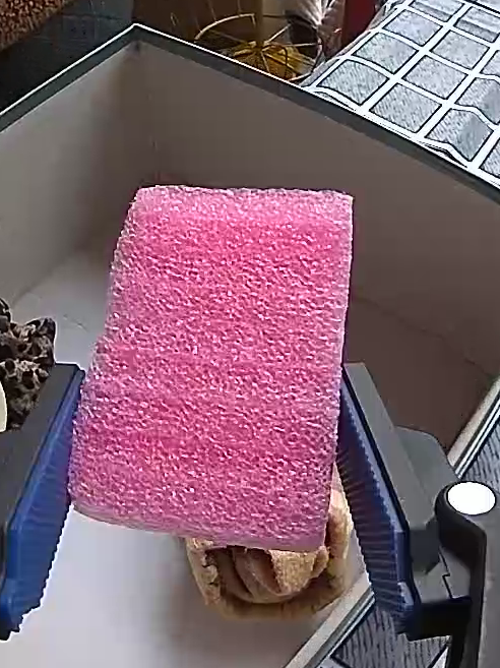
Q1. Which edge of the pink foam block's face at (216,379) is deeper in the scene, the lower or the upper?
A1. Upper.

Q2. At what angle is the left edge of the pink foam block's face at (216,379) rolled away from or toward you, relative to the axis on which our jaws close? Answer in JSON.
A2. {"direction": "away", "degrees": 6}

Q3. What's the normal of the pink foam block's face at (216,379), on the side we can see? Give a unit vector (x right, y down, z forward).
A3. [-0.04, -0.39, -0.92]

